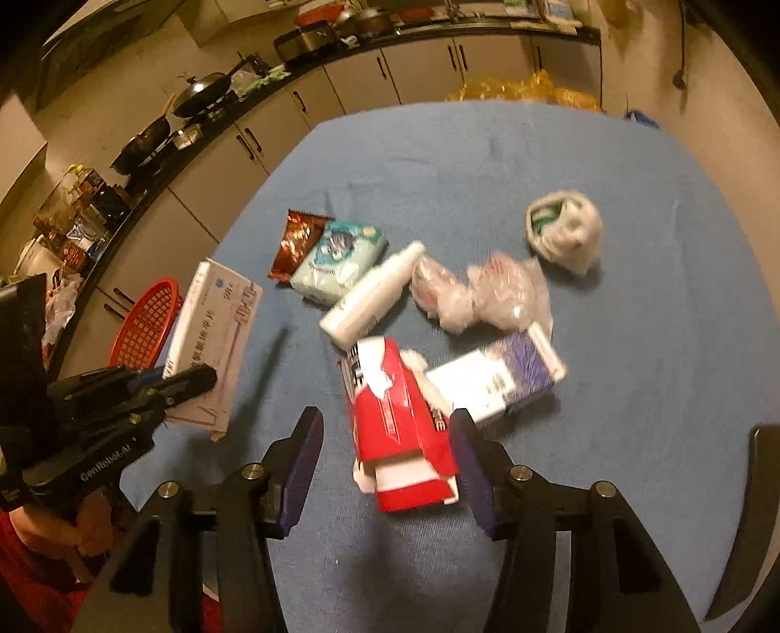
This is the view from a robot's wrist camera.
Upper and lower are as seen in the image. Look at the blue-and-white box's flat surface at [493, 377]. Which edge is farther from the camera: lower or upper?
the upper edge

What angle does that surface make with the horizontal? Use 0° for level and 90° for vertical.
1°

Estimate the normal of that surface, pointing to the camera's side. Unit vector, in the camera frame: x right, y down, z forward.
x=-0.28, y=-0.50, z=-0.82

